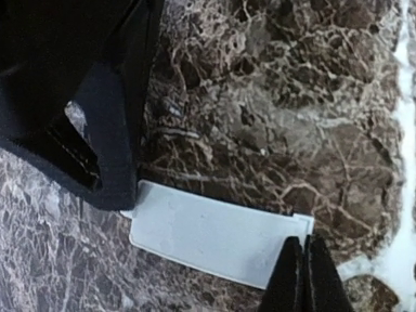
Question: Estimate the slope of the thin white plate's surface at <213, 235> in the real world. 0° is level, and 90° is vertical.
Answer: 1 degree

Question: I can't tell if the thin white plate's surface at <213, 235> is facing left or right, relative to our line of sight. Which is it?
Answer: Left

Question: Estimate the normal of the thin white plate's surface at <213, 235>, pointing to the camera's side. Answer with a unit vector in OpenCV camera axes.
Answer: x=-0.45, y=-0.08, z=-0.89

